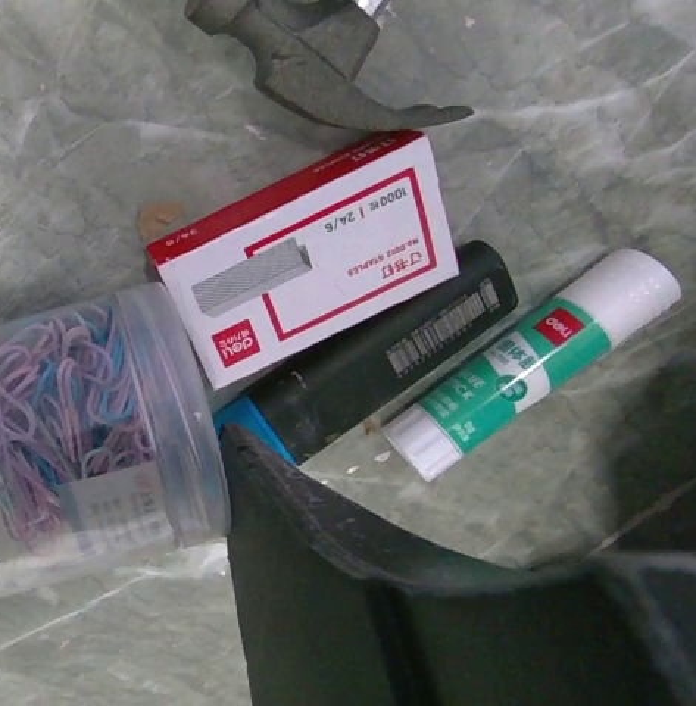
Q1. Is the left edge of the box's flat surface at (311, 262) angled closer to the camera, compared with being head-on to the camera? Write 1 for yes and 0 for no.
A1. 1

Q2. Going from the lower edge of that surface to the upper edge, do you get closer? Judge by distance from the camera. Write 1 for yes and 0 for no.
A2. 1

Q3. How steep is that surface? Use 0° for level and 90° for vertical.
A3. 0°

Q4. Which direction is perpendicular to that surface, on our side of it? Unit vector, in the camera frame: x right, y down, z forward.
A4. x=0.43, y=0.41, z=-0.81

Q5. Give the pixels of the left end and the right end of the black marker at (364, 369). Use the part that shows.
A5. (231, 450) and (517, 277)

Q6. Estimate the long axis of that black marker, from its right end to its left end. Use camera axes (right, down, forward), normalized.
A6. x=-0.82, y=0.52, z=-0.24

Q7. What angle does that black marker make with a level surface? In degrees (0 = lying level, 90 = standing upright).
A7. 3°

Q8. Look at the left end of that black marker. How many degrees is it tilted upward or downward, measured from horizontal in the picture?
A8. 31° down

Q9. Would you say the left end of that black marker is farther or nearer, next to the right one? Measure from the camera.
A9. nearer

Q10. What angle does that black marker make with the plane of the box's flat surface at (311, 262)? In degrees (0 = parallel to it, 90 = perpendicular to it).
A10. 3°

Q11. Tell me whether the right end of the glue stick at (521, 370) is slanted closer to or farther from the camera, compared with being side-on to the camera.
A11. farther

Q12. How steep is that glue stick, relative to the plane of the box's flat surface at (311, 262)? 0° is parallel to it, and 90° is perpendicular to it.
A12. 0°

